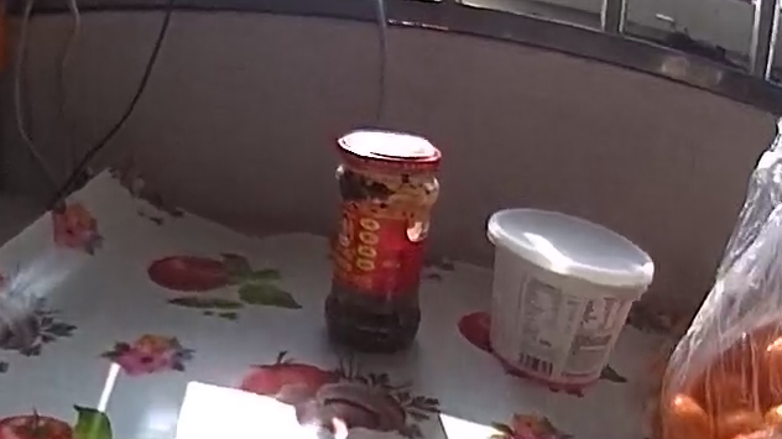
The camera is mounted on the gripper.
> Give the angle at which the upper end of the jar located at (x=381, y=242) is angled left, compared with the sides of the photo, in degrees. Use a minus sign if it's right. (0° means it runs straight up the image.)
-8
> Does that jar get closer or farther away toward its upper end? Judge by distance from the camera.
closer
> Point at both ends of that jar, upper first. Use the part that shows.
(x=394, y=132) and (x=365, y=353)
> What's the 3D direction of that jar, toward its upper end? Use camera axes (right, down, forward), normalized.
[0.14, -0.94, -0.32]
